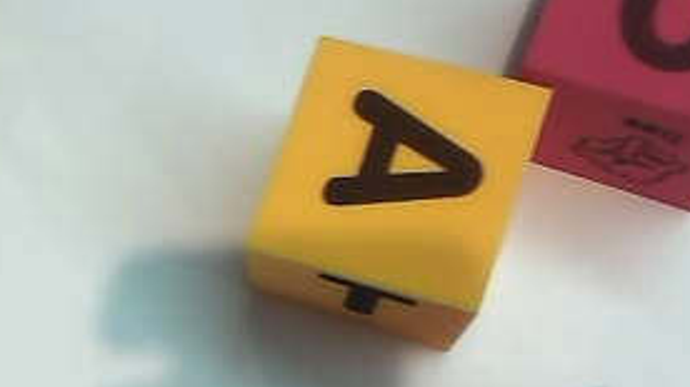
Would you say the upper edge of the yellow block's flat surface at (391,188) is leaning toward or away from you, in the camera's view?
Away.
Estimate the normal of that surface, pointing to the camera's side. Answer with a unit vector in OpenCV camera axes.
(0.02, -0.28, -0.96)
